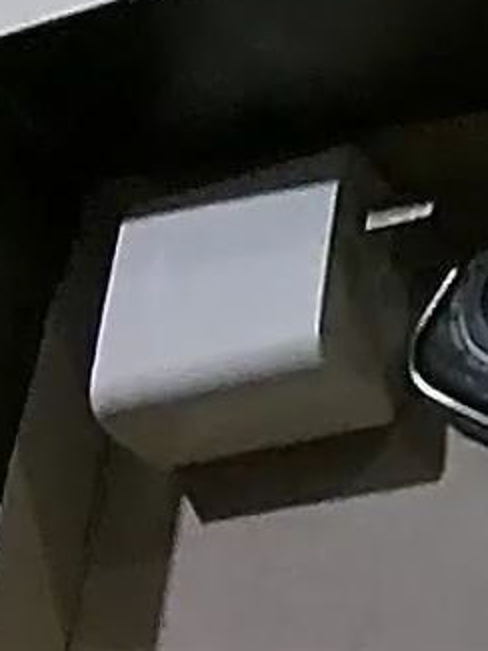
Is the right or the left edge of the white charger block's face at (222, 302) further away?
The left edge.
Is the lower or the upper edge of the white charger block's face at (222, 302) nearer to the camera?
The lower edge.
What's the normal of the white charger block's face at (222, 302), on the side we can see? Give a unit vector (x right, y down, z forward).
(-0.55, -0.45, -0.70)
